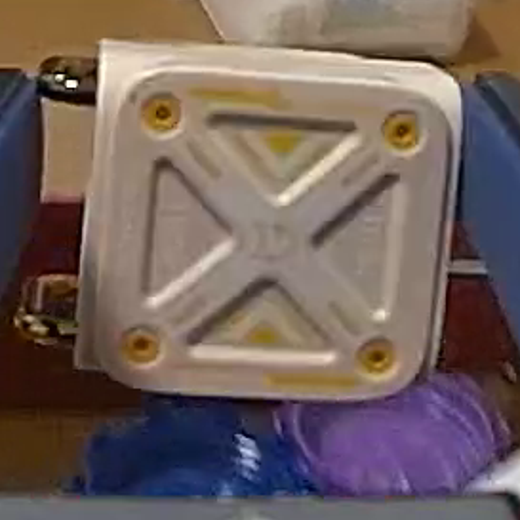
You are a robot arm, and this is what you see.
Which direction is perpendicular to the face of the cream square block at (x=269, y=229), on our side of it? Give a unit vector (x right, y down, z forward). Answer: [0.05, 0.37, -0.93]
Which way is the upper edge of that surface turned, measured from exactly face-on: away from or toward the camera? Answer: toward
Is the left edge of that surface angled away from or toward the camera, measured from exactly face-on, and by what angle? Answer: toward by 3 degrees
